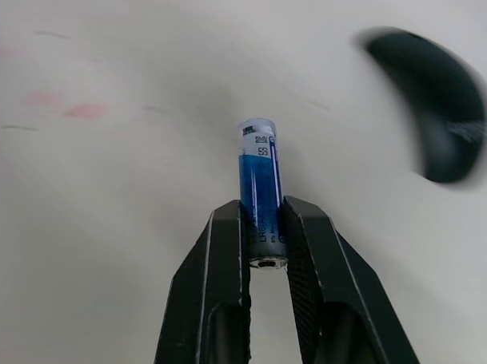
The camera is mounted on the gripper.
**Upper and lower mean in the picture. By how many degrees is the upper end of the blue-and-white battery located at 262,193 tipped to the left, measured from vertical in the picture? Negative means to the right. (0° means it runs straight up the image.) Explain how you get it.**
Ends: upper 257,118; lower 267,268
Result: 4

